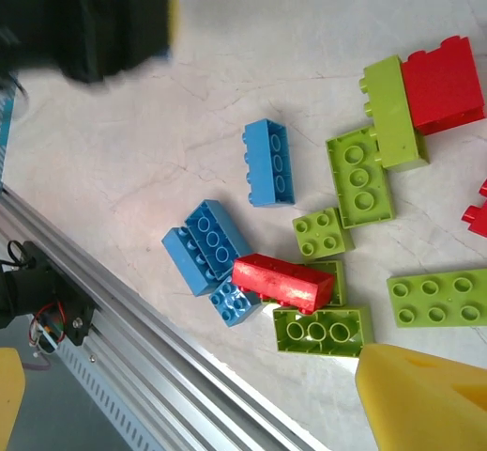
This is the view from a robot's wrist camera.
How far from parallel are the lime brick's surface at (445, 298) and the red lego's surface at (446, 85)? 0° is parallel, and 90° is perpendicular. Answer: 1 degree
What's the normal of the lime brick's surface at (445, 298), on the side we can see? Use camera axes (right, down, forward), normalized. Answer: (-0.55, -0.01, -0.83)
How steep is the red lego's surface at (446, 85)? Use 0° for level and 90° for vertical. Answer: 1 degree
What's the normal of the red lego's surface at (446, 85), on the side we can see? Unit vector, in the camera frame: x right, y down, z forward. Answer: (-0.54, 0.00, -0.84)
